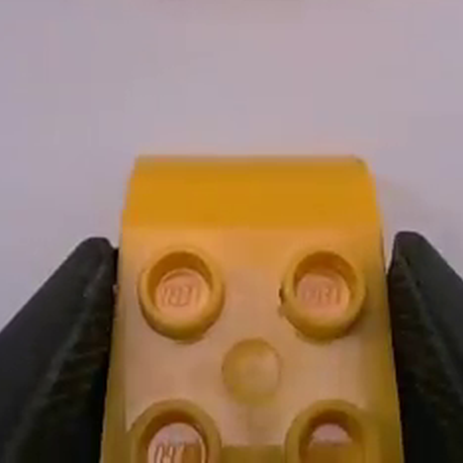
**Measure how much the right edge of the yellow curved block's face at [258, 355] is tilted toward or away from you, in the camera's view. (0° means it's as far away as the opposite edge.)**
2 degrees away

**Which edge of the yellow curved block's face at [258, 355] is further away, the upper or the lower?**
upper

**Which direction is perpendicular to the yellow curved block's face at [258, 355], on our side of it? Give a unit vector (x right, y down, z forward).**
[0.01, -0.28, -0.96]

